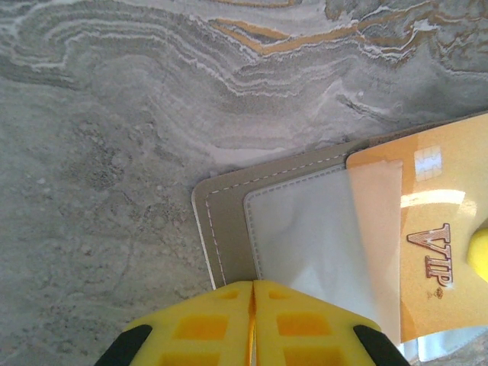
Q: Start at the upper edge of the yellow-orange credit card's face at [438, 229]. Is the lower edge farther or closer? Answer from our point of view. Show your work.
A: Normal (right, down, forward): [0.09, 0.28, -0.96]
Result: Farther
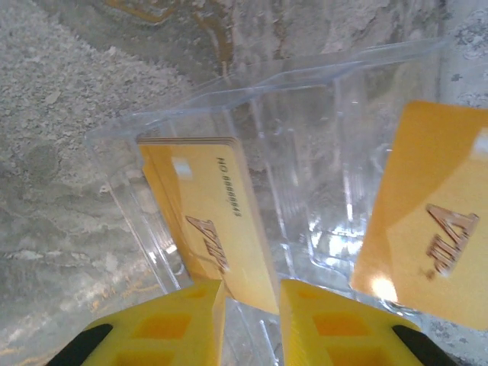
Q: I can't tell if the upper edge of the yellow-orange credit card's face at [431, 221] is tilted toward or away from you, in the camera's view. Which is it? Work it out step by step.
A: Normal (right, down, forward): [-0.48, 0.32, -0.82]
Result: Toward me
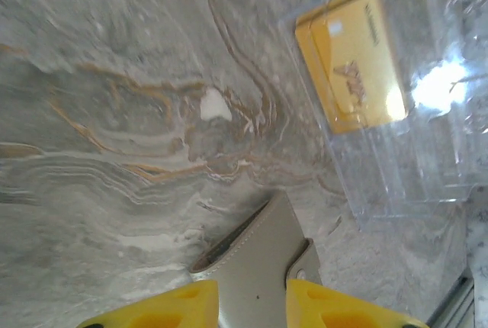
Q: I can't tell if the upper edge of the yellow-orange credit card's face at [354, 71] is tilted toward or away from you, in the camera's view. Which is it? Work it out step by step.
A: Normal (right, down, forward): [-0.42, 0.55, -0.72]
Result: Toward me
